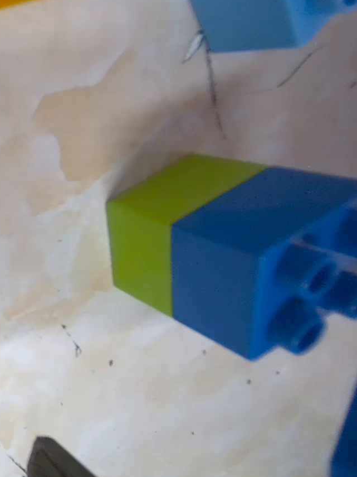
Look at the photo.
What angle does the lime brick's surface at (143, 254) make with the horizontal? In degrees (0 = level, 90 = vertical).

89°

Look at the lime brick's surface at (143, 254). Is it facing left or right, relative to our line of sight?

left

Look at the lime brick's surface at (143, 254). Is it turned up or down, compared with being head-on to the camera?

down

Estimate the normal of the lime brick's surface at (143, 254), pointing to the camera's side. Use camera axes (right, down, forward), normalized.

x=-0.64, y=0.43, z=-0.64

